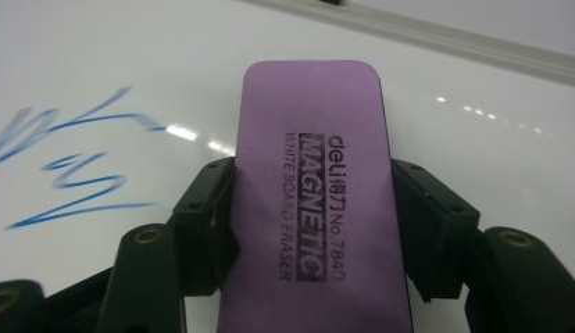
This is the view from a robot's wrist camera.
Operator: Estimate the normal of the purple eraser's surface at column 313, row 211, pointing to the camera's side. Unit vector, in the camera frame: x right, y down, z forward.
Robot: (-0.03, -0.35, -0.94)
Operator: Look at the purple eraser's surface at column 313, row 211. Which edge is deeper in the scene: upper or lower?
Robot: The upper edge.
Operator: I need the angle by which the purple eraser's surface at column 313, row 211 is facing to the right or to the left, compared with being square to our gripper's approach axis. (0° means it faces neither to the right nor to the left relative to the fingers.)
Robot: To the left by 4°.
